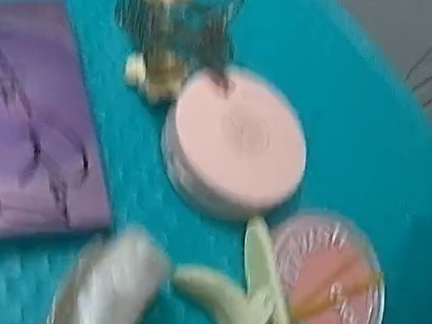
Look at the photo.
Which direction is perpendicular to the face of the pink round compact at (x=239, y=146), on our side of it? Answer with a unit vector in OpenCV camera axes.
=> [0.42, -0.38, -0.82]
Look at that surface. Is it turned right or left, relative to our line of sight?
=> right
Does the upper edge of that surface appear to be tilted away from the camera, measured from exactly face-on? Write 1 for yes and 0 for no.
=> 1
